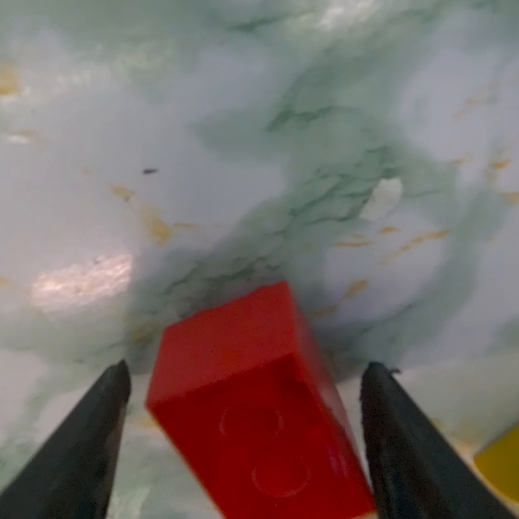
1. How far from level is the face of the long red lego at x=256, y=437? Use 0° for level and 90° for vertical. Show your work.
Normal (right, down, forward): [0.03, 0.45, -0.89]
Up: [0.04, 0.54, -0.84]
Result: 6°
